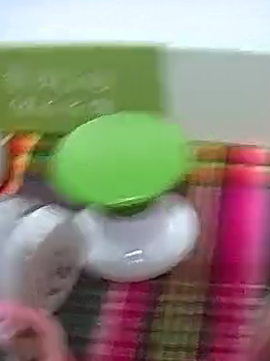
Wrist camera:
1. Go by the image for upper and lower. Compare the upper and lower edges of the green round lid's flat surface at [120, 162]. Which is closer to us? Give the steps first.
Normal (right, down, forward): [-0.10, -0.72, -0.69]
Result: lower
